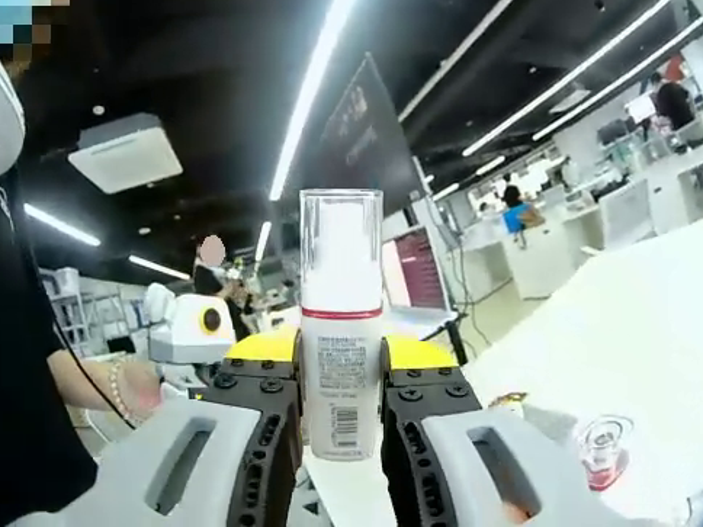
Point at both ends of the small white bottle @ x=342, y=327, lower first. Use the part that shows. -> x=346, y=460 and x=339, y=190
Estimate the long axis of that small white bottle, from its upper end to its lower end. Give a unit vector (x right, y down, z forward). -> [0.02, 0.99, 0.14]
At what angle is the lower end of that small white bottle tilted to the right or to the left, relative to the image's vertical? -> Right by 1°.
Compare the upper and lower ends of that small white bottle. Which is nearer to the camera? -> Upper.
